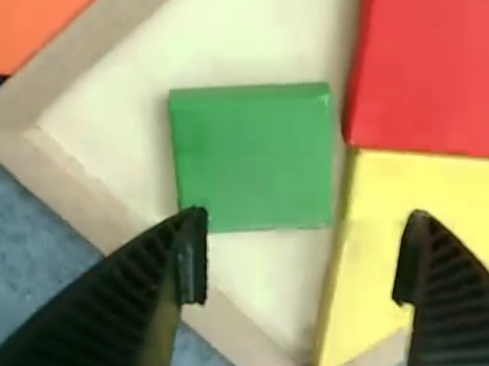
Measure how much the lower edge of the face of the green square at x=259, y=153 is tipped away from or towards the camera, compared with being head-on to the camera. Away from the camera by 27°
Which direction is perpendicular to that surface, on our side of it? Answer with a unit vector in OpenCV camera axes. (-0.01, 0.50, -0.87)
